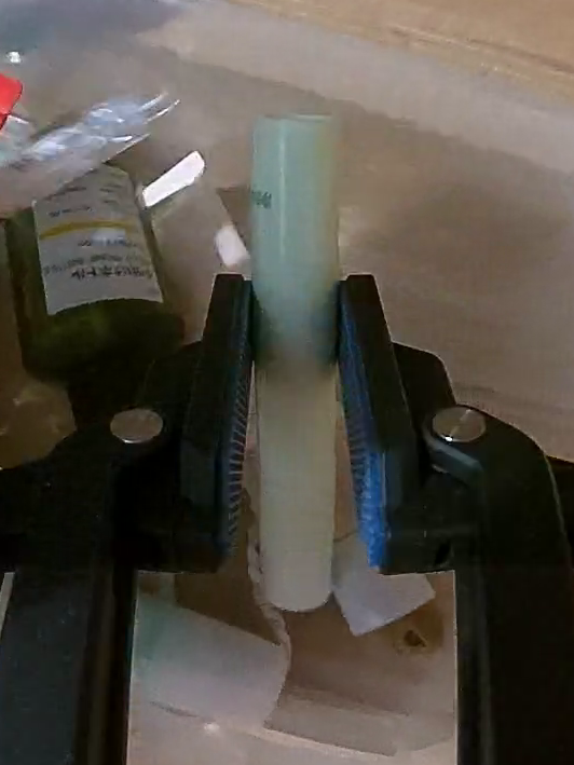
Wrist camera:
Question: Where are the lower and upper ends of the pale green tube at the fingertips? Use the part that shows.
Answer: (x=291, y=610) and (x=295, y=115)

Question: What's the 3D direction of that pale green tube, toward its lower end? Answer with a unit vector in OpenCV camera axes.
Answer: [-0.01, 0.95, 0.30]

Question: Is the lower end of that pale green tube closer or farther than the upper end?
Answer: farther

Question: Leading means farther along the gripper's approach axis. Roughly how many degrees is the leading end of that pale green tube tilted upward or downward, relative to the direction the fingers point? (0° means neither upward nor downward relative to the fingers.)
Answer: 71 deg upward

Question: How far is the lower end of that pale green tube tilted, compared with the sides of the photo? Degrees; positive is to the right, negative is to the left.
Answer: 0

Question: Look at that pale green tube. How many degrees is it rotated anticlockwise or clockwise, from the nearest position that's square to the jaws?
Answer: 0 deg

